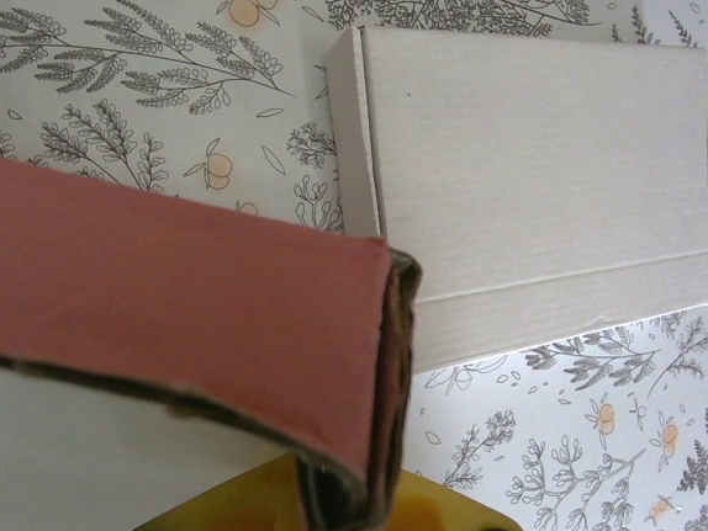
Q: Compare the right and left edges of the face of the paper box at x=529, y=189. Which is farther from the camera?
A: right
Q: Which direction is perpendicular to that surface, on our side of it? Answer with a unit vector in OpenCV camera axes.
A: (0.43, 0.01, -0.90)
